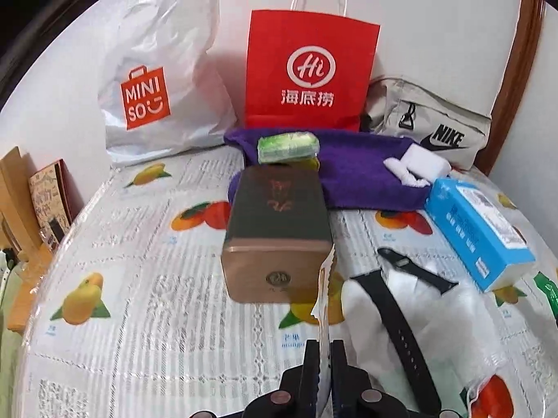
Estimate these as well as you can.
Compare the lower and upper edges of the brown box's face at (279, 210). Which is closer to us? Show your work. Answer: Normal (right, down, forward): x=0.03, y=-0.81, z=-0.59
Result: Lower.
